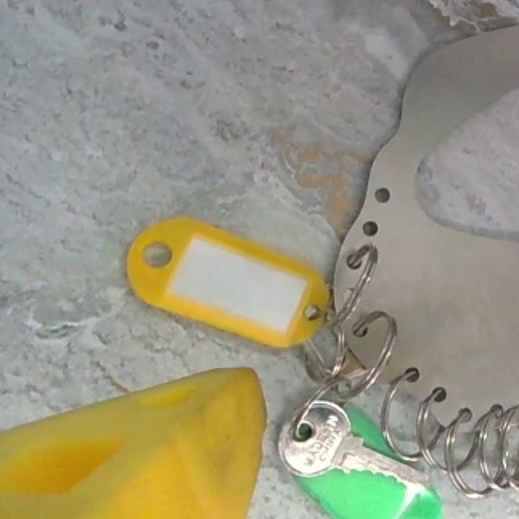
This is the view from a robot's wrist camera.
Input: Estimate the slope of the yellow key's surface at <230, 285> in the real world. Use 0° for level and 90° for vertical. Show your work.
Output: Normal (right, down, forward): x=0.10, y=-0.01, z=-0.99
Up: x=0.09, y=0.02, z=-1.00
Result: 2 degrees.
